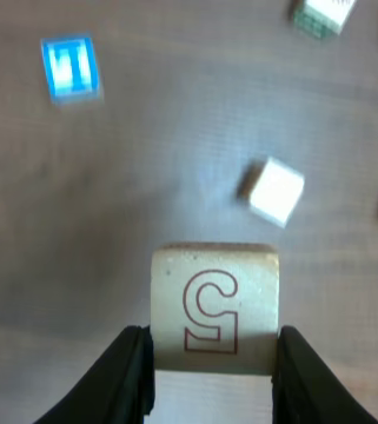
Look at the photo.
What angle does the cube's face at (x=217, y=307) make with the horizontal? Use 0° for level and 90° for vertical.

12°

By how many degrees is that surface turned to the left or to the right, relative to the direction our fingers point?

4° to the left

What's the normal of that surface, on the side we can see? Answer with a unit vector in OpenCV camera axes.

(-0.09, -0.02, -1.00)

